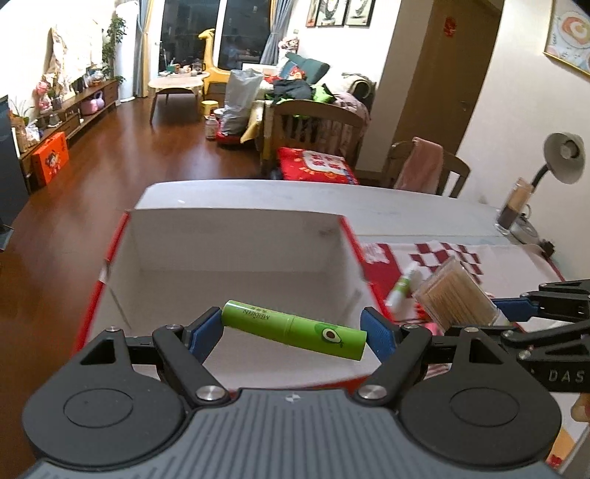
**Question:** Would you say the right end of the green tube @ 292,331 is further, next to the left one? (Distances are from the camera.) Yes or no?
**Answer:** no

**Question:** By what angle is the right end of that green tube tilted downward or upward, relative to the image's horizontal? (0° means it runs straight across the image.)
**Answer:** downward by 14 deg

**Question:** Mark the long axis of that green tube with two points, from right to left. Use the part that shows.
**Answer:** 364,347 and 221,310

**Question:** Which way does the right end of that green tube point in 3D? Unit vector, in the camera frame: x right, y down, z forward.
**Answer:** (0.95, 0.17, -0.26)

